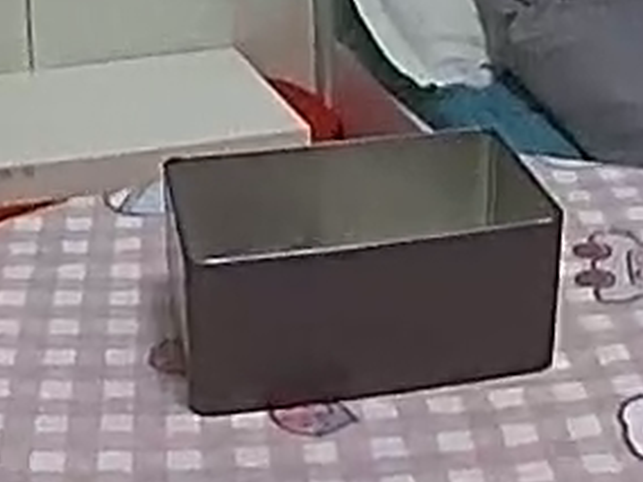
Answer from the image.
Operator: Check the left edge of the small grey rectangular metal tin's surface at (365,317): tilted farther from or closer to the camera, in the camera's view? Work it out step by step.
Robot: Normal (right, down, forward): [0.20, 0.44, -0.88]
Result: Closer
